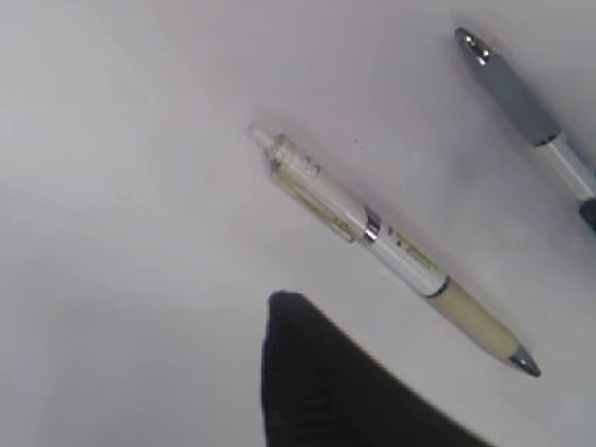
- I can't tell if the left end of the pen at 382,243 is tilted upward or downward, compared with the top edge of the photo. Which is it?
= up
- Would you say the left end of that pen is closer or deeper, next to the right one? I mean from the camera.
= closer
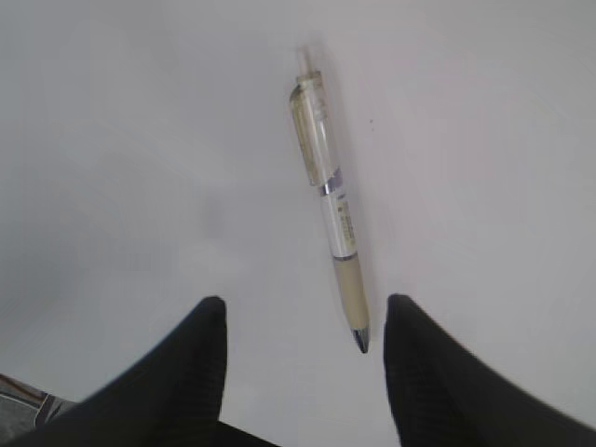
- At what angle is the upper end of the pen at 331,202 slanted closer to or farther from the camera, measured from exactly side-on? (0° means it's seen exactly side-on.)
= closer by 18 degrees
